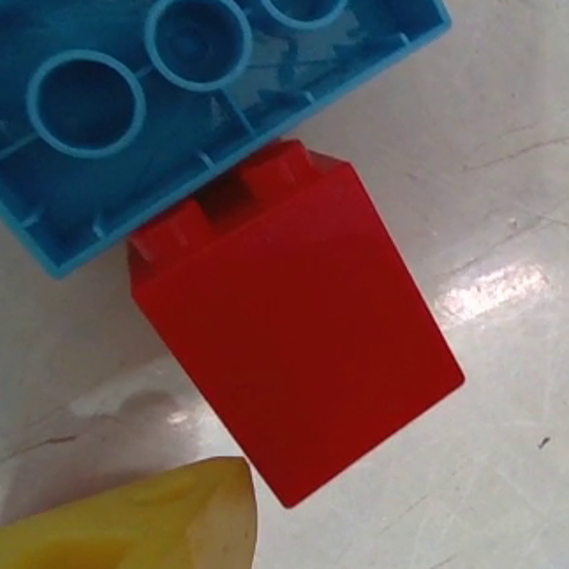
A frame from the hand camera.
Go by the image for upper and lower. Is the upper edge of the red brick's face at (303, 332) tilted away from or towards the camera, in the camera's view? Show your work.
Normal (right, down, forward): x=0.21, y=0.26, z=-0.94
Result: Towards the camera
